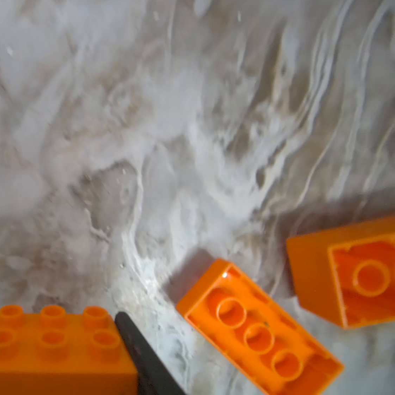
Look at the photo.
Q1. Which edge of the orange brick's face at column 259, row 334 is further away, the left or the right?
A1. Right.

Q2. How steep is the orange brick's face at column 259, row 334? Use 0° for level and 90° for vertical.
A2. 1°.

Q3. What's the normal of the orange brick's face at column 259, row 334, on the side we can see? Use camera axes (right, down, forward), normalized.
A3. [0.49, 0.01, -0.87]

